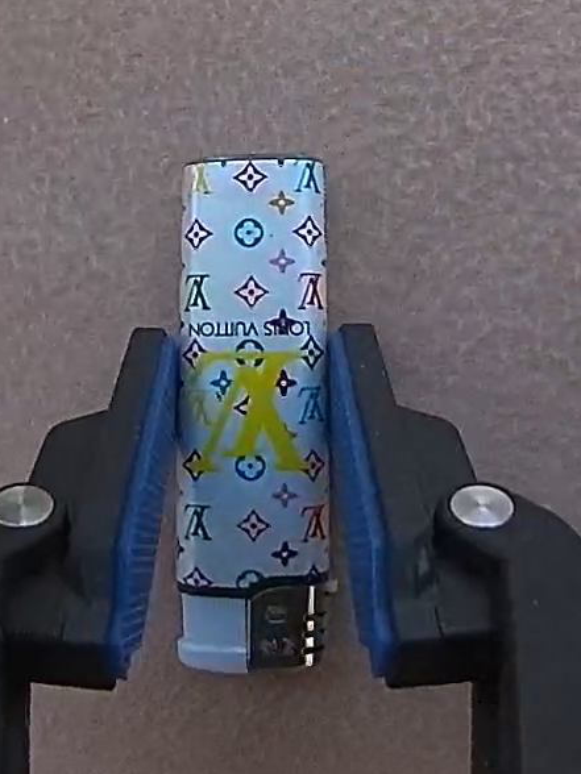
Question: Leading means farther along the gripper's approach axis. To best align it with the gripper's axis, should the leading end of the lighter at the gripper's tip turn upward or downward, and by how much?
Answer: turn it 57 deg down

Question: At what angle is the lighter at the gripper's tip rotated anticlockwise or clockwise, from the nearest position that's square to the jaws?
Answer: 0 deg

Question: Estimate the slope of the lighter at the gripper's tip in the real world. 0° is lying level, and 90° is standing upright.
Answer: 0 deg

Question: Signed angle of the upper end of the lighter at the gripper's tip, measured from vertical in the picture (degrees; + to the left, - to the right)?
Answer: 0

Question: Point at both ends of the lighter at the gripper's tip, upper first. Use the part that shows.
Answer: 254,157 and 255,672

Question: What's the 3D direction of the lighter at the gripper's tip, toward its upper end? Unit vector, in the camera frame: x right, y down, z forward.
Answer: (-0.01, -1.00, 0.01)

